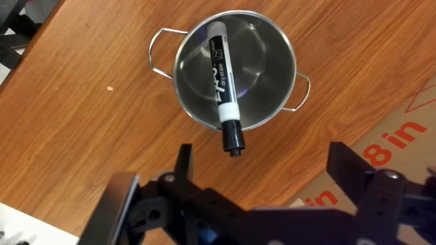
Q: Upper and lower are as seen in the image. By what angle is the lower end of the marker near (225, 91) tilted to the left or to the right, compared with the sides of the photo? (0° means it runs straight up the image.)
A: to the right by 9°
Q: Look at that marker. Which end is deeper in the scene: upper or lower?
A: the upper end
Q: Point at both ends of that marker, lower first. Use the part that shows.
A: (236, 156) and (214, 21)
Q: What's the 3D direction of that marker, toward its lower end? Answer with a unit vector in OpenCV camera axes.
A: (0.14, 0.93, -0.34)
